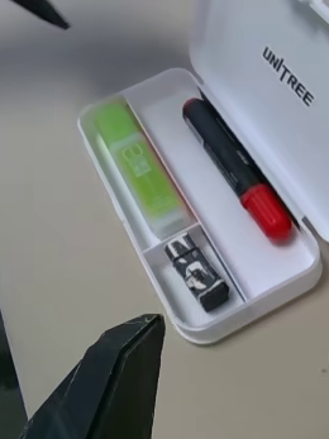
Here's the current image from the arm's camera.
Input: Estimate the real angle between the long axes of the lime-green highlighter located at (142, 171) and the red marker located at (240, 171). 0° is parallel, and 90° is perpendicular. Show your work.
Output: Ends: lower (177, 231); upper (104, 105)
Axis, upper to lower (right, down, forward): x=0.37, y=0.66, z=-0.65
Other ends: upper (189, 100); lower (286, 238)
Other axis, lower to upper: x=-0.36, y=-0.66, z=0.66
Result: 1 degree
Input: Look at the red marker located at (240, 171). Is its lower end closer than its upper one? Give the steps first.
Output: Ends: lower (286, 238); upper (189, 100)
Axis, upper to lower (right, down, forward): x=0.36, y=0.66, z=-0.66
Result: yep
